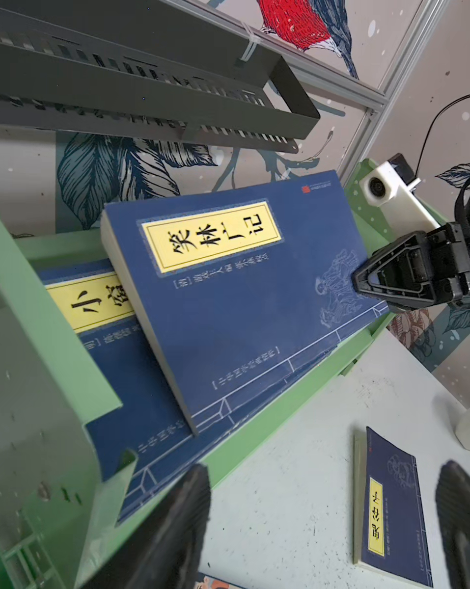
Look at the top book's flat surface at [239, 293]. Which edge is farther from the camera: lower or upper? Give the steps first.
Normal (right, down, forward): x=0.37, y=-0.25, z=-0.90
Result: The upper edge.
